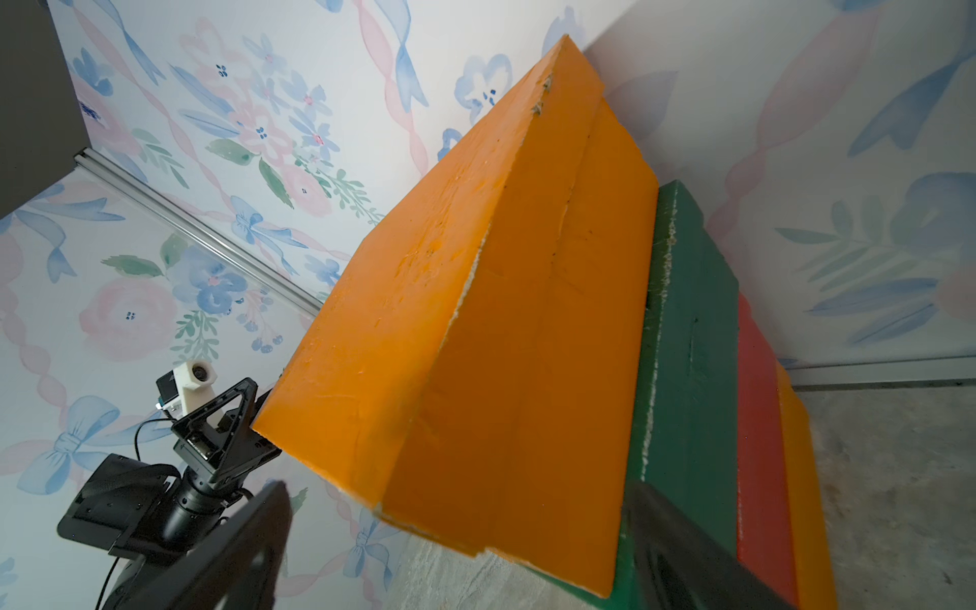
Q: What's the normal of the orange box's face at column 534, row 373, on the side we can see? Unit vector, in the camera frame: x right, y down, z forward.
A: [0.65, -0.18, -0.73]
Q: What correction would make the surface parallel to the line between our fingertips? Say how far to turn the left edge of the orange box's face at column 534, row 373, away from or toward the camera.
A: turn it 38 degrees away from the camera
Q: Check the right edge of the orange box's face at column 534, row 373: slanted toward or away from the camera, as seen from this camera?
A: away
